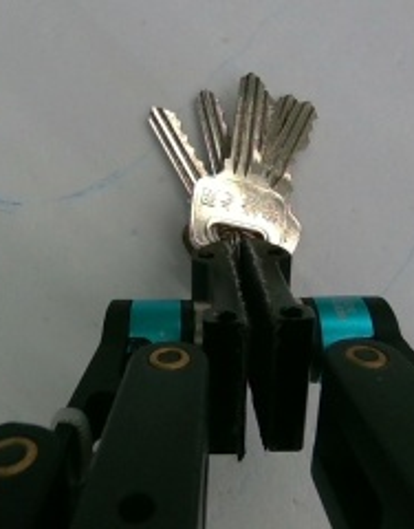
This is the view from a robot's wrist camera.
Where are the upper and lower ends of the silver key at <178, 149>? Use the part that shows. <155, 107> and <200, 189>
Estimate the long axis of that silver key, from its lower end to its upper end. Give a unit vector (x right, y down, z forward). x=-0.47, y=-0.88, z=0.10
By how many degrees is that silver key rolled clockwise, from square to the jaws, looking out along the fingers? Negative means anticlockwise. -31
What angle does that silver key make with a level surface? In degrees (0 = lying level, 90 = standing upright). 0 degrees
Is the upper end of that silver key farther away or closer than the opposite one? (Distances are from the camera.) farther away
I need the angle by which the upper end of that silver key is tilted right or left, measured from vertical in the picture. left by 29 degrees
